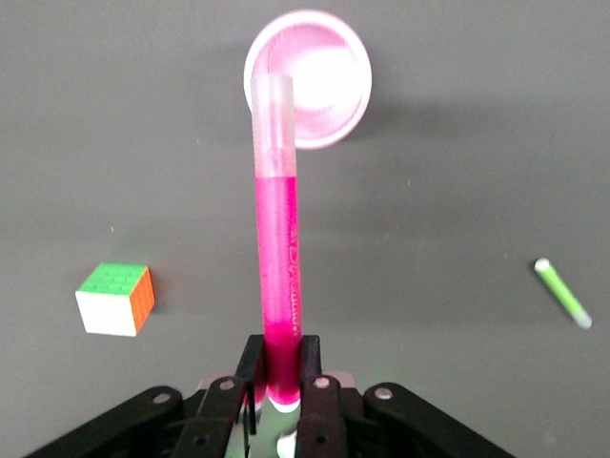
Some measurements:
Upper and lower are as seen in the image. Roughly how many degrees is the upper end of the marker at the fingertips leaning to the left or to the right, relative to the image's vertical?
Left by 3°.
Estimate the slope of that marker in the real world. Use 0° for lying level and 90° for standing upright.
21°.
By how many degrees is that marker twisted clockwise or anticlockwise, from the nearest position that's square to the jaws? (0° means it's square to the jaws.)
Anticlockwise by 1°.
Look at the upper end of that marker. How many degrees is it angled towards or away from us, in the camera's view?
Towards by 12°.
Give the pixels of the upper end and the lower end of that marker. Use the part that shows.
(270, 73) and (286, 411)
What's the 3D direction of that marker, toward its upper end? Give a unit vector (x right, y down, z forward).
x=-0.04, y=-0.99, z=-0.15
